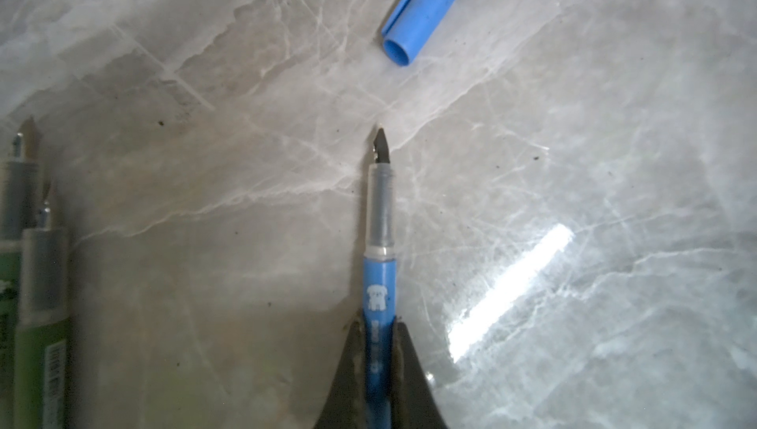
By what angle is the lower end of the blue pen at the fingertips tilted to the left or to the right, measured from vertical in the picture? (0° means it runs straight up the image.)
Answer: 1 degree left
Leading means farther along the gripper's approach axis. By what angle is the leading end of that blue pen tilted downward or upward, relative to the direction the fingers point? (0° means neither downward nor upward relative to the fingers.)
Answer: 51 degrees up
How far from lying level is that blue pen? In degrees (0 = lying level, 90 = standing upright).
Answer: 9 degrees
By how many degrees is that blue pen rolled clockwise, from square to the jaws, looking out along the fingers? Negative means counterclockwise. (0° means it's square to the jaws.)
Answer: 2
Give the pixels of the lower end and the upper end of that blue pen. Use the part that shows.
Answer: (377, 428) and (380, 127)
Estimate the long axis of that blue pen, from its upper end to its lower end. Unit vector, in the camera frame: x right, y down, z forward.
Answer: [-0.01, 0.99, -0.13]
